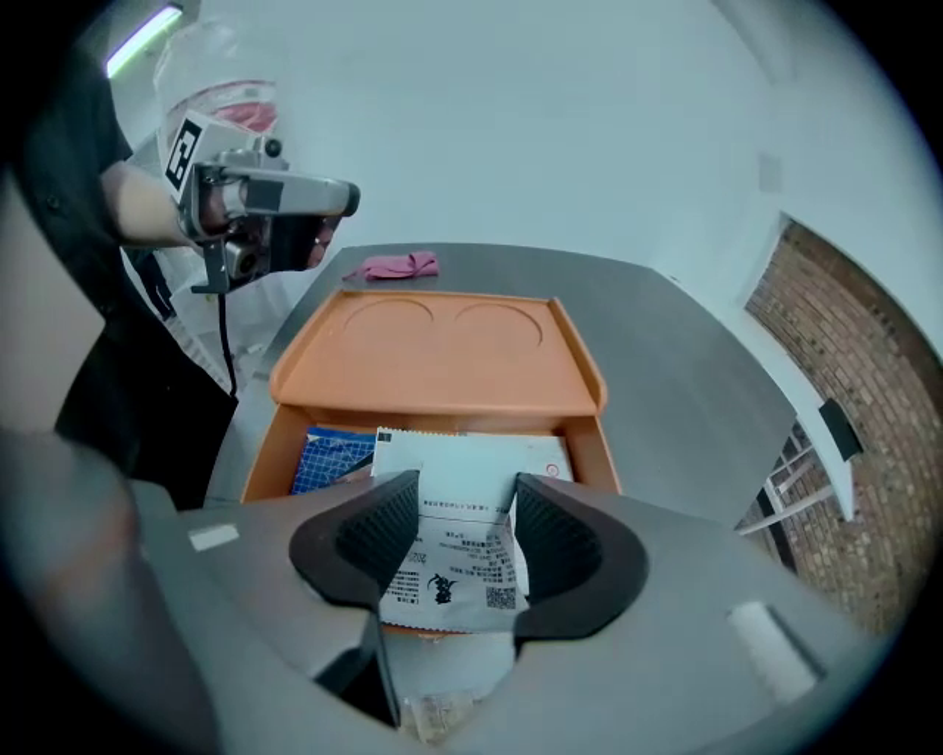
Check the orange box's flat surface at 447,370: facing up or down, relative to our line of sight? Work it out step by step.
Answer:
Normal (right, down, forward): x=0.07, y=-0.63, z=-0.78
Result: up
